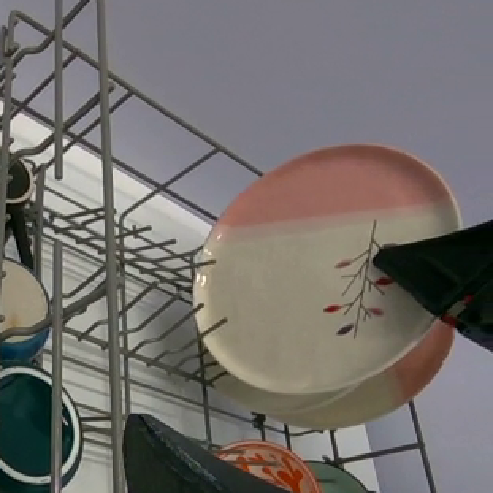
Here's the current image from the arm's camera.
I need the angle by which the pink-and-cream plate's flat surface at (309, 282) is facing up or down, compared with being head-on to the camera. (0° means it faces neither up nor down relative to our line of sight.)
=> 24° up
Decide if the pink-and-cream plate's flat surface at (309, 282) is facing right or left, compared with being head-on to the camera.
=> Left
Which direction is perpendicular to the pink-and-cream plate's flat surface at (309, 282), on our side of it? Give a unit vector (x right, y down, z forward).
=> (-0.48, -0.40, -0.78)
